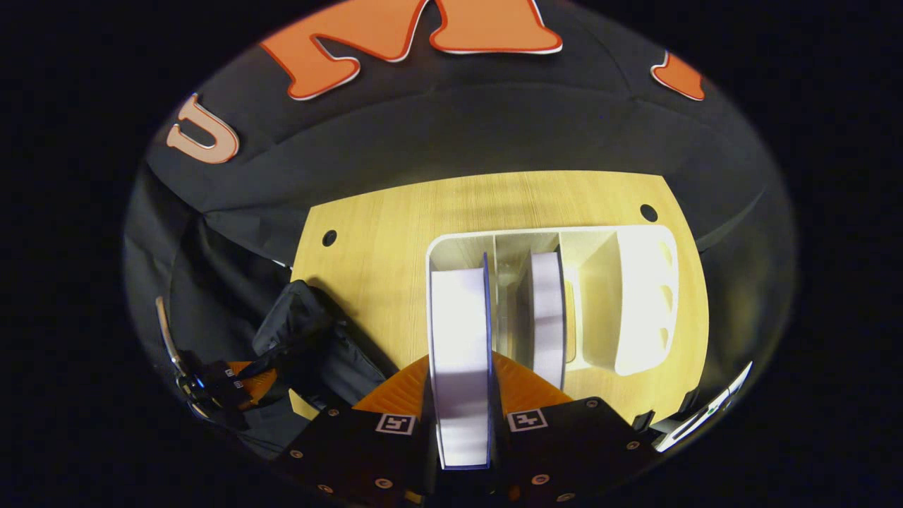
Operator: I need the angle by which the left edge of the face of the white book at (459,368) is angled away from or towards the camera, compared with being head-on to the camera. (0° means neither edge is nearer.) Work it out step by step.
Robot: Normal (right, down, forward): (-0.08, -0.37, -0.93)
Result: Away by 2 degrees
